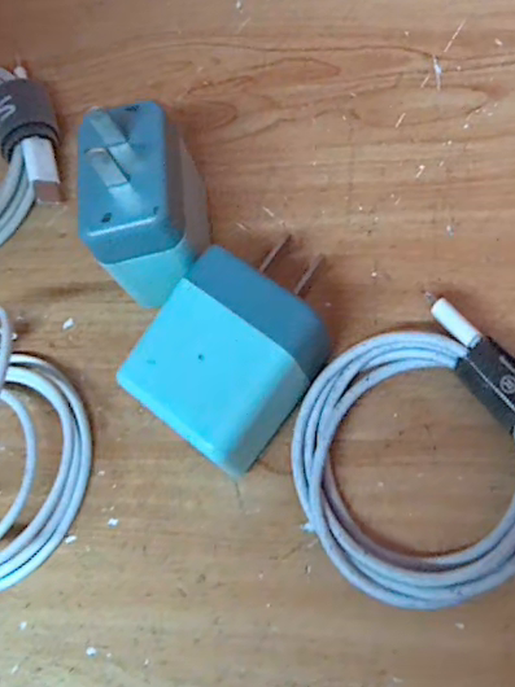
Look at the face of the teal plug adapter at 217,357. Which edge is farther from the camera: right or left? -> the left edge
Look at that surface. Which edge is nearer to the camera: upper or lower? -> the lower edge
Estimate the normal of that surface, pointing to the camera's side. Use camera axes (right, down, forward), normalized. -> (-0.25, -0.34, -0.91)
